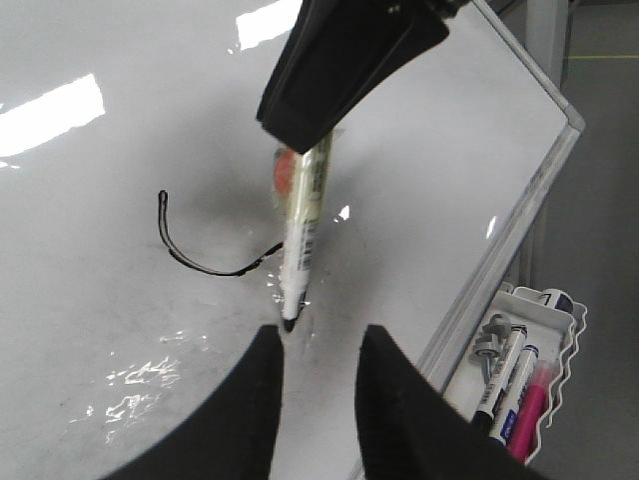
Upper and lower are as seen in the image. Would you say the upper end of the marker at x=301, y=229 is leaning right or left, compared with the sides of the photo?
Right.
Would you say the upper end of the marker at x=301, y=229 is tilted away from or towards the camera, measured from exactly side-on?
Towards the camera.
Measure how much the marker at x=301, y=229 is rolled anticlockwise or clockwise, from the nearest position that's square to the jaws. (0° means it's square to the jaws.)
Clockwise by 7°.
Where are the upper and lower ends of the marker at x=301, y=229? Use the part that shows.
x=317, y=129 and x=285, y=331
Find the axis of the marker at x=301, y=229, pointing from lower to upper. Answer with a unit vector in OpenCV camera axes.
(0.16, -0.91, -0.38)
